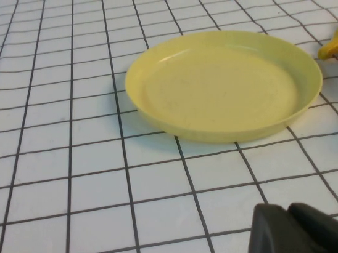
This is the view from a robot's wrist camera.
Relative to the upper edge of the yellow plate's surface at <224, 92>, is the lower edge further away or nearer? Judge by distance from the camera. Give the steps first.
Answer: Normal (right, down, forward): [-0.06, -0.77, -0.63]
Result: Nearer
